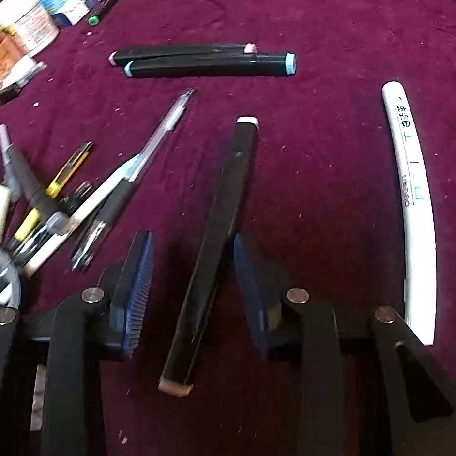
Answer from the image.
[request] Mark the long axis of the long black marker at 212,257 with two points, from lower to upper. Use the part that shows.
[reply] 167,394 and 249,115
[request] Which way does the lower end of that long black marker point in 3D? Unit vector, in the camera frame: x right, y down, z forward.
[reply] [-0.24, 0.91, -0.35]
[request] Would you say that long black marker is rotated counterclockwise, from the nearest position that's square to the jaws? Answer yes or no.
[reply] No
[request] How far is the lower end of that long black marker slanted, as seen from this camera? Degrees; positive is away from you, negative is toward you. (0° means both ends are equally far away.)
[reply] -18
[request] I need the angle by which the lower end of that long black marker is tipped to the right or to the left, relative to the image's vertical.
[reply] 16 degrees left
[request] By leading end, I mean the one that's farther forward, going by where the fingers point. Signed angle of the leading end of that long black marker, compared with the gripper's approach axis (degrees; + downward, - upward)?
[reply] -43
